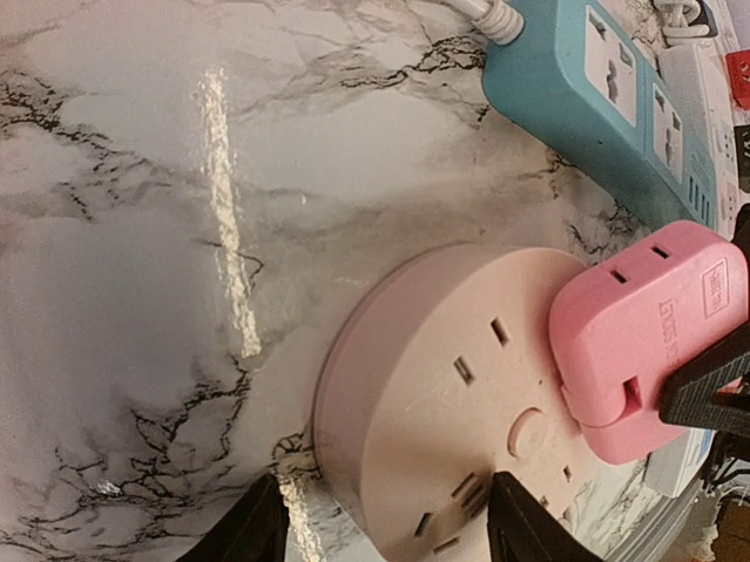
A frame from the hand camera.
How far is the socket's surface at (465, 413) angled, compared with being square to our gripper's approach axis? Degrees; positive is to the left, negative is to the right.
-29

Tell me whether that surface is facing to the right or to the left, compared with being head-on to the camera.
Right

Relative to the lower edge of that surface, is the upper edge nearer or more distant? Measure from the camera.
Nearer

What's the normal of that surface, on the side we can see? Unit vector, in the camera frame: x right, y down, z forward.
[0.44, 0.07, -0.90]

